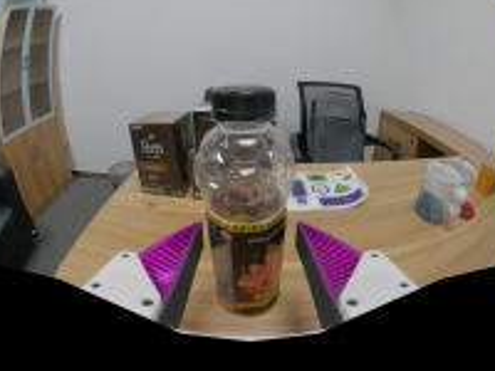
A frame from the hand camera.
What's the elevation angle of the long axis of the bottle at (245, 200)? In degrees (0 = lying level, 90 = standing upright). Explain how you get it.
Ends: upper (244, 85); lower (248, 313)
Axis, lower to upper (right, down, forward): x=-0.01, y=-0.91, z=-0.41
Up: x=0.00, y=-0.84, z=-0.54
Result: 81 degrees
